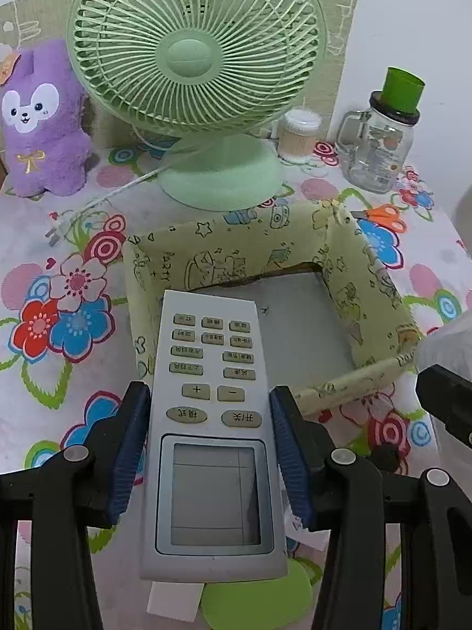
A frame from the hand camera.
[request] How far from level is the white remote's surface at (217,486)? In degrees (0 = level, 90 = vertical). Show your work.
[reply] Normal (right, down, forward): (0.24, -0.63, -0.74)
Up: (0.07, -0.47, -0.88)
Result: 15 degrees
